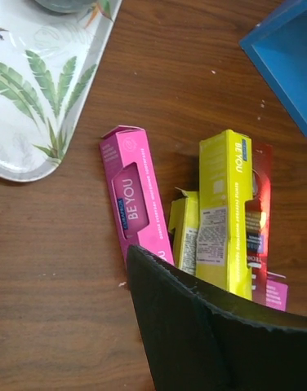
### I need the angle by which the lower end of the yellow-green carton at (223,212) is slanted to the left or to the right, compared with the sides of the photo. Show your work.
Ends: lower (221,296); upper (225,130)
Result: 1 deg left

